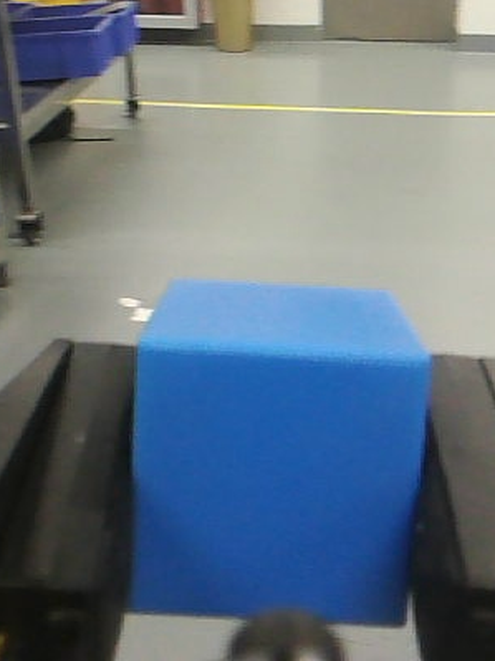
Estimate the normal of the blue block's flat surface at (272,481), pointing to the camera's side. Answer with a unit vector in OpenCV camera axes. (-0.06, 0.36, -0.93)
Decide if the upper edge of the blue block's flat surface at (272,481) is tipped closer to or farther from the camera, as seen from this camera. closer to the camera
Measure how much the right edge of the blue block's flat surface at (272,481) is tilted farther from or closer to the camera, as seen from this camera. 2 degrees closer to the camera
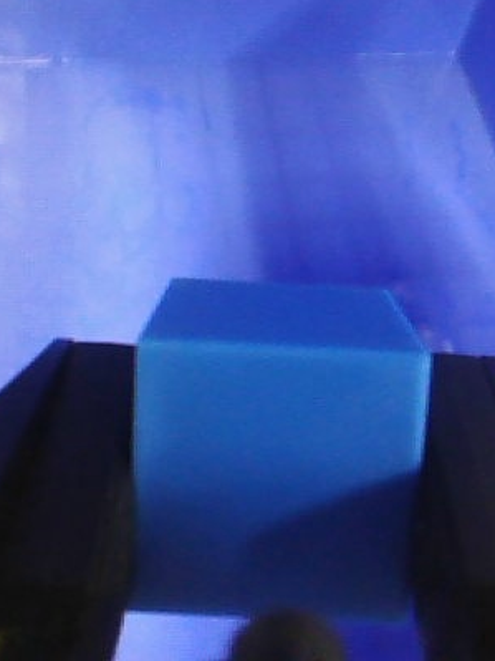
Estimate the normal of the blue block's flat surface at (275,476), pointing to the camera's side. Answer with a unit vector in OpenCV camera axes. (0.01, 0.28, -0.96)
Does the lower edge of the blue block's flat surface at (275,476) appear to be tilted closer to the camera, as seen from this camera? no
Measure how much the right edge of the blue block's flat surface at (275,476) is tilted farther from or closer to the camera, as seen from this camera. 2 degrees farther from the camera
